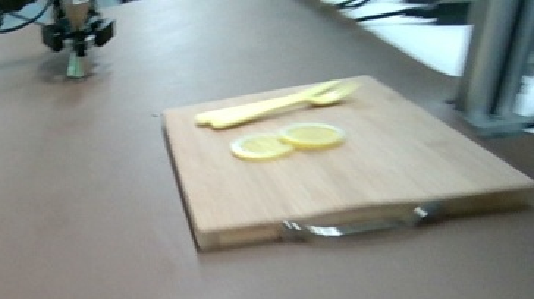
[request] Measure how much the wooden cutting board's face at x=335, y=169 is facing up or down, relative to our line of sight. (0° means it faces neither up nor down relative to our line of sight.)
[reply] Up by 67°
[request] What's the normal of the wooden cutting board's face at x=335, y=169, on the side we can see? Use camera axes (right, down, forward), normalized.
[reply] [-0.02, -0.93, -0.36]
